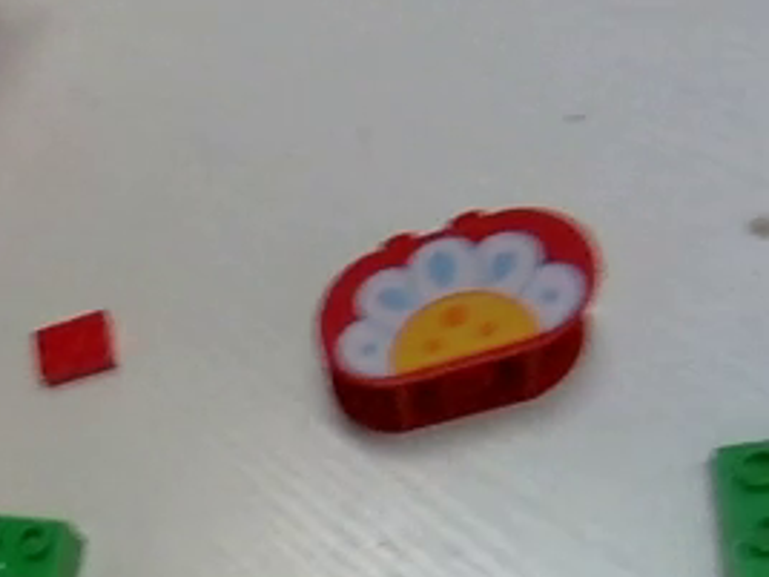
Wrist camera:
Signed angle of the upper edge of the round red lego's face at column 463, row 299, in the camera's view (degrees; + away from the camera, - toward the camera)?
27
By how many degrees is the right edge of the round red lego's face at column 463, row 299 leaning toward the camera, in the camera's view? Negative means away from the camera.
2
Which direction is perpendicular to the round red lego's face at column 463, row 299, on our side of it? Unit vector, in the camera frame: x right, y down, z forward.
x=-0.09, y=-0.46, z=-0.88
